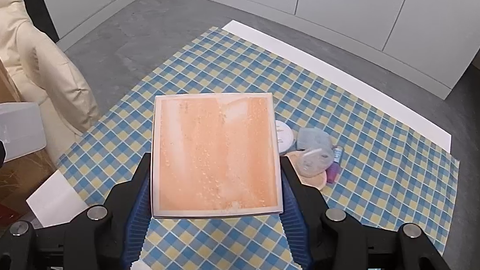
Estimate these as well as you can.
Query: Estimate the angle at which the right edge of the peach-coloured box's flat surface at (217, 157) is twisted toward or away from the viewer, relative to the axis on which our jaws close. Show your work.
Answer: Normal (right, down, forward): x=0.09, y=-0.25, z=-0.96
Line between the fingertips: x=0.99, y=-0.01, z=0.10
Result: 0 deg
